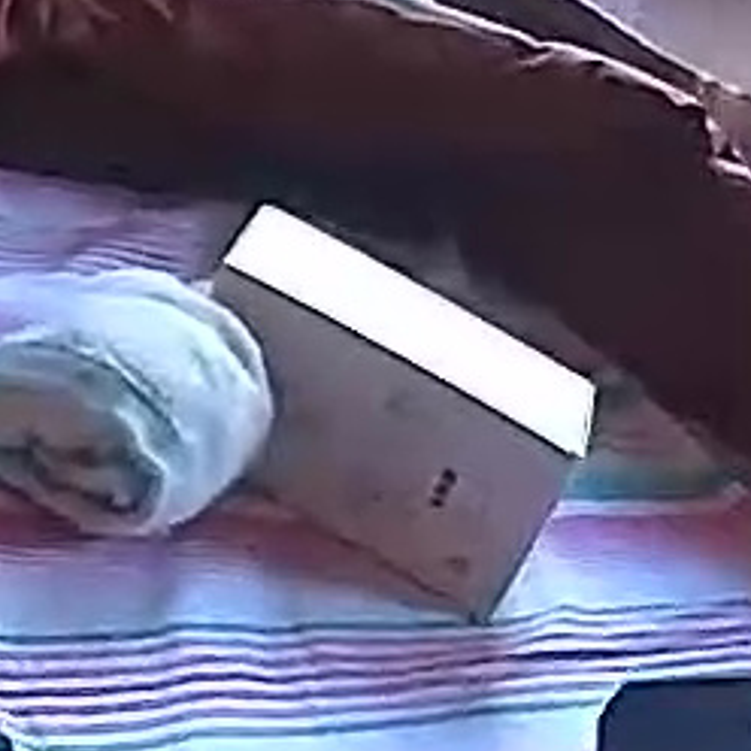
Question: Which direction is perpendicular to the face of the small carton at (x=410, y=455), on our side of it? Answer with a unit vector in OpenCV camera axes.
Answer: [-0.12, 0.33, -0.94]

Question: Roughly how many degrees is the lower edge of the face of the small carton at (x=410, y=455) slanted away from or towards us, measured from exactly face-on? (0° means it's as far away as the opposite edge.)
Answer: 21 degrees away

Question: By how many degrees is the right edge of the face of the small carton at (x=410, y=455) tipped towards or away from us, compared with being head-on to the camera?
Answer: 7 degrees towards

